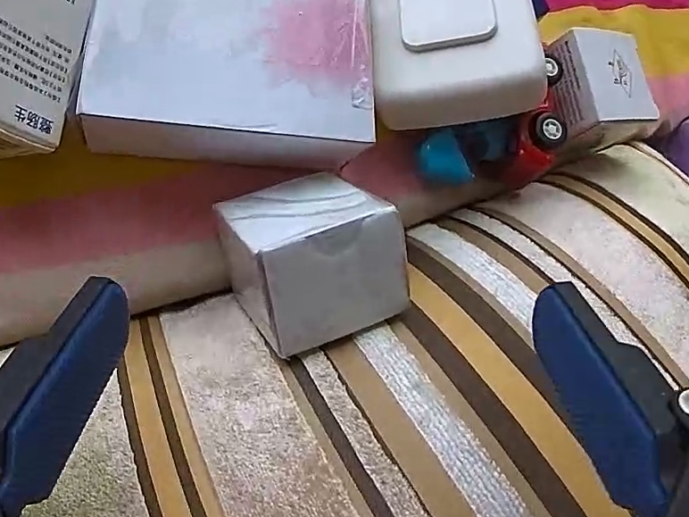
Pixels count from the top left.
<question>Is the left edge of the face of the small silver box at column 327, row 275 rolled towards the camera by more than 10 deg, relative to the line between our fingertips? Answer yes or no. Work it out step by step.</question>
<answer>Normal (right, down, forward): x=0.44, y=0.37, z=-0.82
Line between the fingertips: x=1.00, y=0.00, z=0.04
Result: Yes</answer>
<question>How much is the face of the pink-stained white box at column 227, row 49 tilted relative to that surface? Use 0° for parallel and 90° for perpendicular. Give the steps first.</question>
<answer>Normal (right, down, forward): x=0.34, y=-0.12, z=-0.93
Other normal: x=0.44, y=0.37, z=-0.82
Result: 29 deg</answer>
